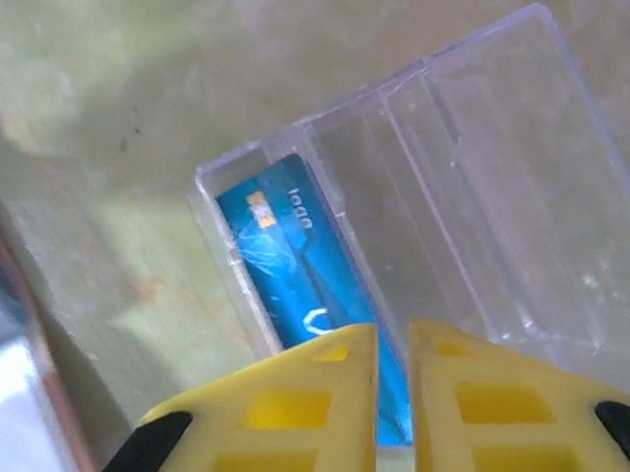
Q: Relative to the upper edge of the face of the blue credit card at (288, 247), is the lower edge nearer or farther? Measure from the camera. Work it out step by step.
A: Normal (right, down, forward): [-0.50, 0.25, -0.83]
Result: Farther.
